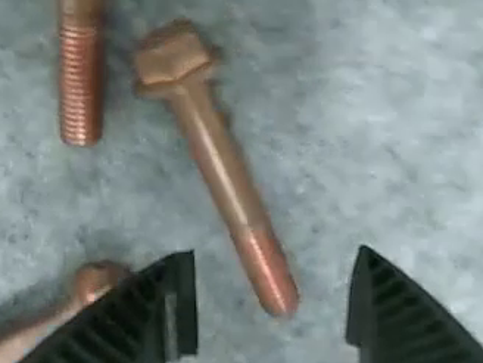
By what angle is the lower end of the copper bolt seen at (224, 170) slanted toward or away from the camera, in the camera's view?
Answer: Away by 29 degrees.
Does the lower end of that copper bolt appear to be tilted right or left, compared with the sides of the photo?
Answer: Right.
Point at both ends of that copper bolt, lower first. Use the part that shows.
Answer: (289, 314) and (159, 27)
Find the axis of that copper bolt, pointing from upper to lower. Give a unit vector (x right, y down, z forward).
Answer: x=0.35, y=0.80, z=0.49
